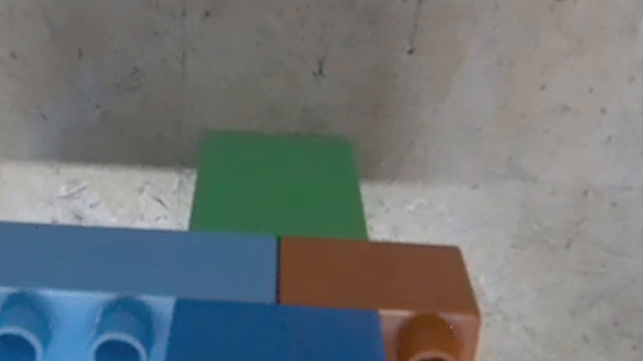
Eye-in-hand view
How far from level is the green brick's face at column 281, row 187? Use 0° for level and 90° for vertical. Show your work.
Normal (right, down, forward): [0.08, -0.86, -0.50]
Up: [0.04, 0.44, -0.90]
Result: 86 deg
